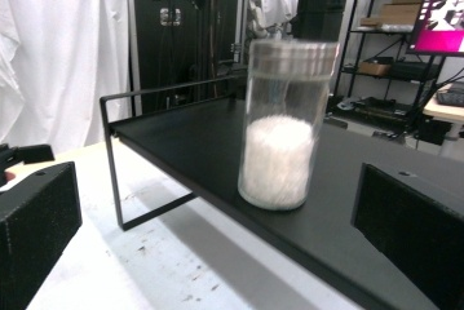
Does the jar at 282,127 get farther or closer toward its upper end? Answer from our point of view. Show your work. Ends: upper 292,39; lower 271,209
Axis, lower to upper (right, down, forward): [0.04, -0.91, -0.41]
Result: closer
